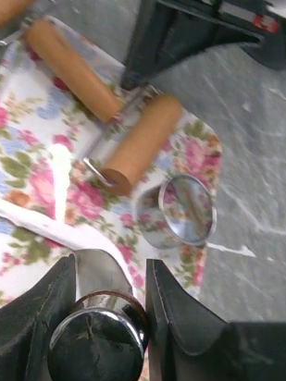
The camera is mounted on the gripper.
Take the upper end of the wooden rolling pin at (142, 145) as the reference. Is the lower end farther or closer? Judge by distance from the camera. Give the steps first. Ends: lower (111, 191); upper (174, 97)
Axis, upper to lower (right, down, forward): x=-0.42, y=0.68, z=-0.60
Result: closer
